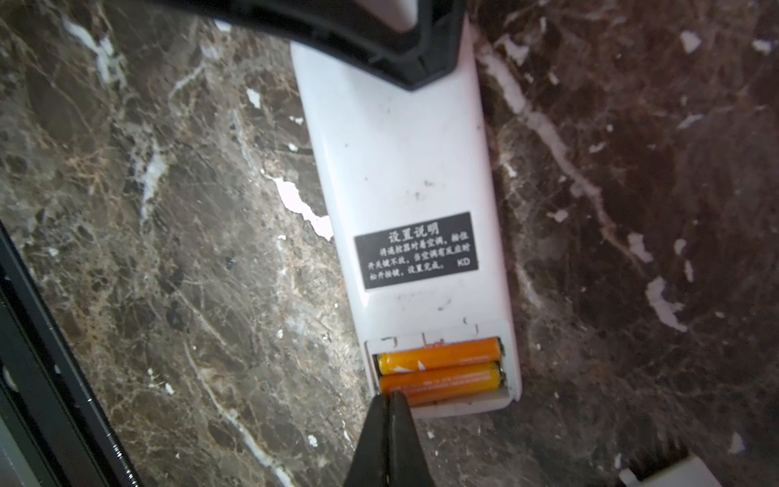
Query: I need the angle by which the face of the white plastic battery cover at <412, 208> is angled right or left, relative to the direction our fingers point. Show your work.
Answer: Normal (right, down, forward): [-0.11, 0.13, -0.99]
Fingers: [-0.02, -0.42, 0.91]
Result: 8° left
